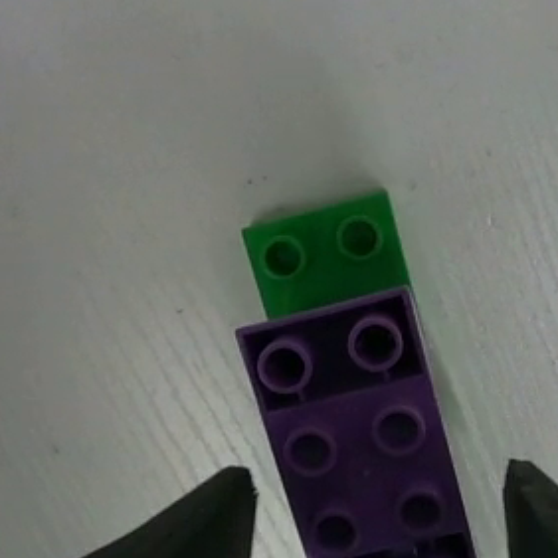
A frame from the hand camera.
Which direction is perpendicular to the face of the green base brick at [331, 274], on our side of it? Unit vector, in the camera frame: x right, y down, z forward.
[-0.20, 0.03, -0.98]
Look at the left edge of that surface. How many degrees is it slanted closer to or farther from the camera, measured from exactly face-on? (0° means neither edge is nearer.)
8 degrees farther
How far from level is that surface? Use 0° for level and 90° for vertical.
7 degrees
